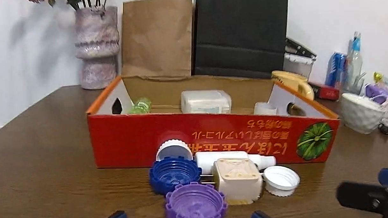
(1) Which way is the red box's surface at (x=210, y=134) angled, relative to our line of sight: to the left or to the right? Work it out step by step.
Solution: Normal (right, down, forward): x=0.12, y=0.35, z=-0.93
Result: to the right
